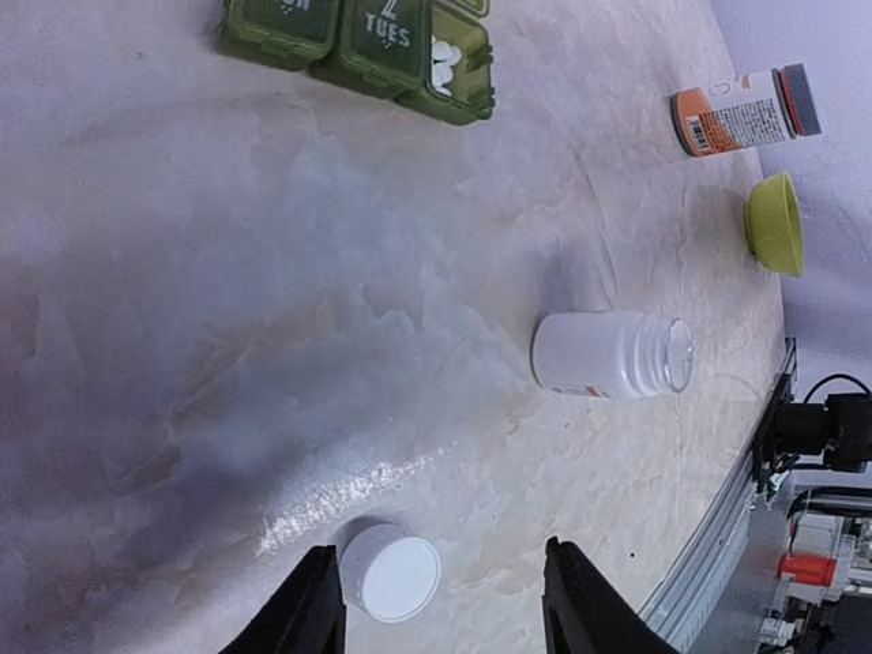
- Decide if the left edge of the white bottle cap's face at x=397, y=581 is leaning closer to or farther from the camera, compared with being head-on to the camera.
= closer
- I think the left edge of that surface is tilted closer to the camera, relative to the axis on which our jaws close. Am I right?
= yes
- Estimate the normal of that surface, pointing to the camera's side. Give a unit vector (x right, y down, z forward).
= x=0.63, y=-0.04, z=-0.77
